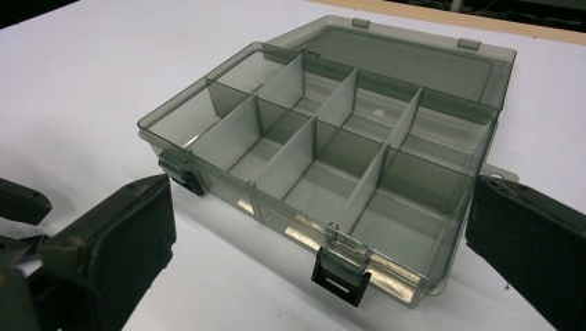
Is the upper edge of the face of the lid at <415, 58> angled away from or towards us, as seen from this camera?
away
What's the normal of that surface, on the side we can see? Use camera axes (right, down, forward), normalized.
[-0.06, -0.65, -0.75]
